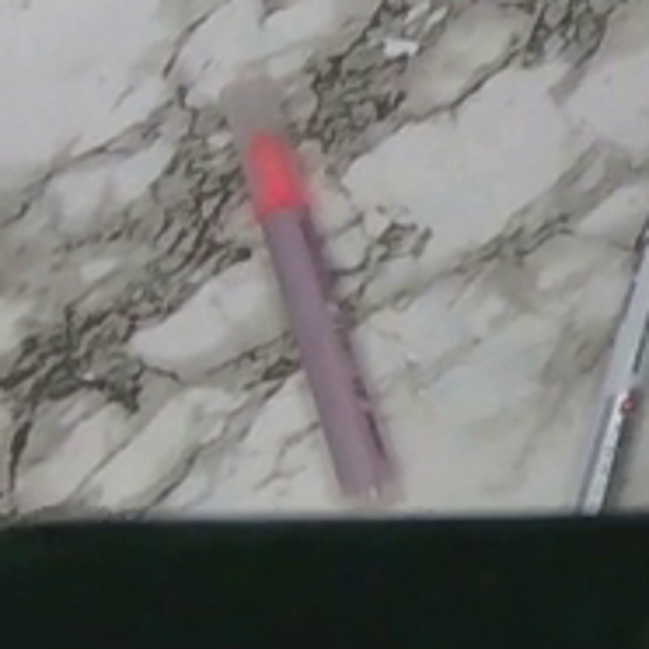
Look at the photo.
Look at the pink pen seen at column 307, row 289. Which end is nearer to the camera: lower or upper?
Lower
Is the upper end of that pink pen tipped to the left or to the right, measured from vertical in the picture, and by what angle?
Left by 17°
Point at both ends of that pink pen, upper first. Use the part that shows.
column 244, row 79 and column 369, row 496
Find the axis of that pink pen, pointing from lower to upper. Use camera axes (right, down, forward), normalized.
(-0.26, -0.88, 0.40)
